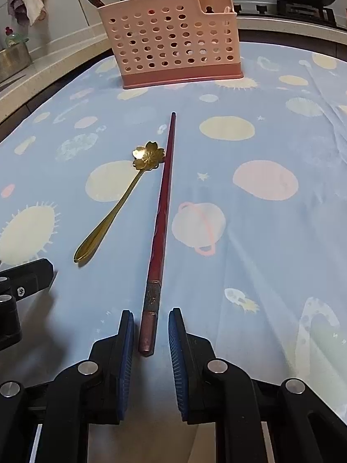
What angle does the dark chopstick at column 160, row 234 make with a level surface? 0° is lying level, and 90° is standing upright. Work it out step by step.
Ends: upper column 173, row 112; lower column 145, row 356
Axis, lower to upper (right, down, forward): x=0.06, y=-0.79, z=0.61
Up: x=-0.15, y=-0.61, z=-0.78
Result: 1 deg
